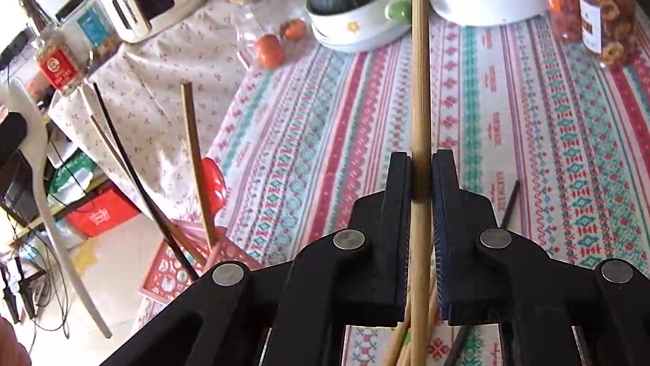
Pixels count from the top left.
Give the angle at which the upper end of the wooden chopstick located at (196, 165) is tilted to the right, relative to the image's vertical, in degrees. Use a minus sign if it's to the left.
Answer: -10
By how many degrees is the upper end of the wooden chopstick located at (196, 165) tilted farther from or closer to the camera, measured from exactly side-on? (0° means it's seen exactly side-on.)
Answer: closer to the camera by 27°
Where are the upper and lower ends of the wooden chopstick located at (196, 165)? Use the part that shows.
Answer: (186, 80) and (215, 249)
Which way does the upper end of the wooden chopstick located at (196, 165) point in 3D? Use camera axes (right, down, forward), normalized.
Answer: [-0.03, -0.87, -0.50]
